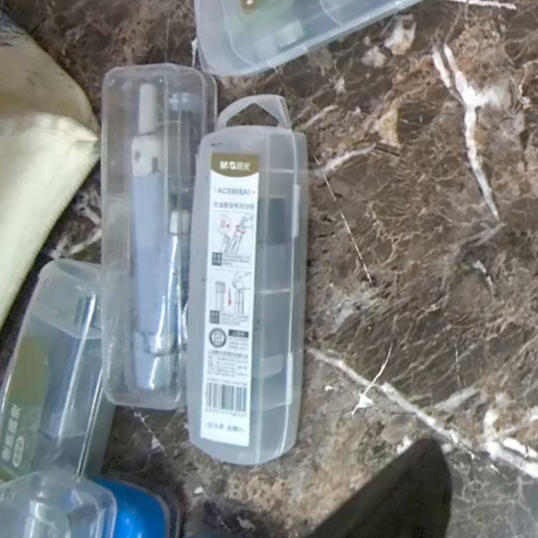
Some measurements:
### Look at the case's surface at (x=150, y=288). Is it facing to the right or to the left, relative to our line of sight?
To the left.

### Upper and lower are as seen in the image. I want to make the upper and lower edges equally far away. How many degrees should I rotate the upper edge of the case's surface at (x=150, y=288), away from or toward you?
Turn it 7° away from me.

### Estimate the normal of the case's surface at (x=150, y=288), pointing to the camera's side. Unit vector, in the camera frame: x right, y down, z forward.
x=-0.79, y=0.05, z=-0.61

